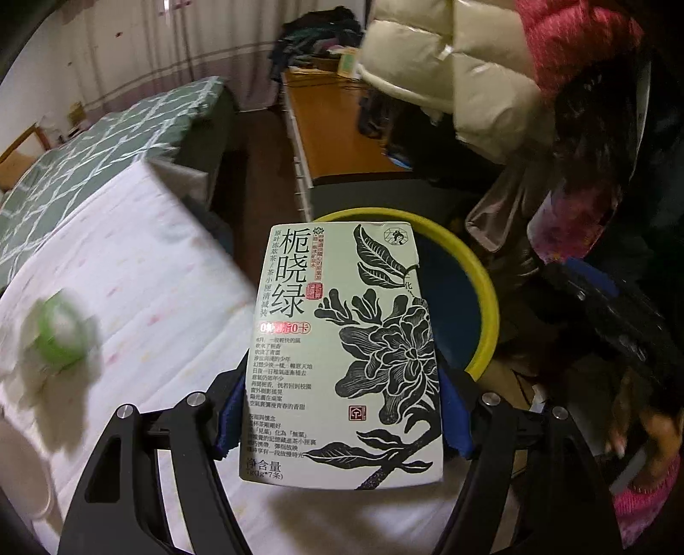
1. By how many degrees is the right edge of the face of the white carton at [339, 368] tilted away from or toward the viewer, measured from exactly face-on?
0°
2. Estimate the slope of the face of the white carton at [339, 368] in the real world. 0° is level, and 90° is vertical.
4°
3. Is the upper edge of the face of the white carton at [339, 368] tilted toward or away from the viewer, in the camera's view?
away from the viewer
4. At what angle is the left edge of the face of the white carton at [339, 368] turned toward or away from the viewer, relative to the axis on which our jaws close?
1° away from the viewer
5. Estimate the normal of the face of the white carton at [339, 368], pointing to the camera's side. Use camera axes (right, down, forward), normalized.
x=0.00, y=-0.54, z=-0.84
